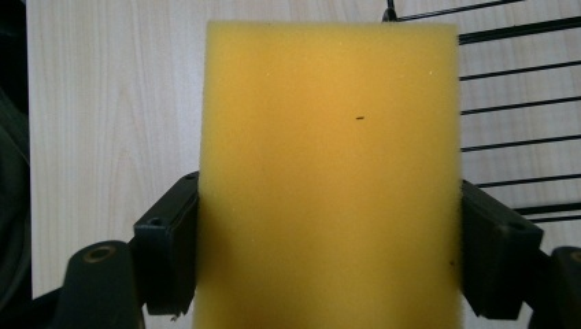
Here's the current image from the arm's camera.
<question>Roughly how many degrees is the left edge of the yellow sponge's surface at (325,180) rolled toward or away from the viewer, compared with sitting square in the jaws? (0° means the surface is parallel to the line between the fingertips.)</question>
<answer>1 degree away</answer>
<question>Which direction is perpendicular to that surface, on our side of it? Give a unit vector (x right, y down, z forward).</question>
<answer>x=-0.02, y=-0.01, z=-1.00</answer>
